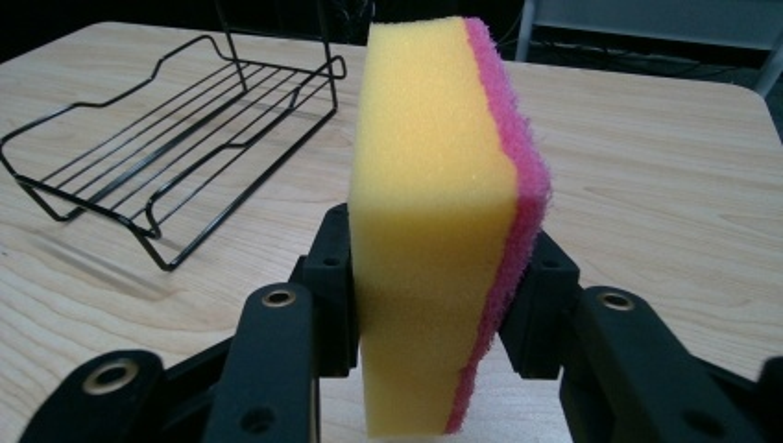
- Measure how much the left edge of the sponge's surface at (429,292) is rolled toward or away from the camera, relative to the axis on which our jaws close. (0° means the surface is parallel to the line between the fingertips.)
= 2 deg away
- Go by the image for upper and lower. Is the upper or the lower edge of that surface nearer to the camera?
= upper
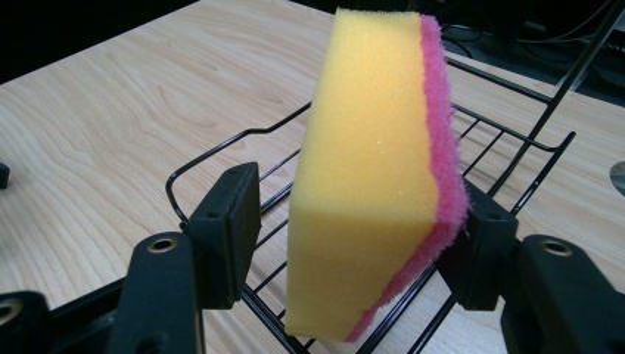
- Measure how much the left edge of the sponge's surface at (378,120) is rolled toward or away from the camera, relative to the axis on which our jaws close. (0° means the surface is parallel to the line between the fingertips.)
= 3 deg away
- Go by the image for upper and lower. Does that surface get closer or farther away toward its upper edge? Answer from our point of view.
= farther away
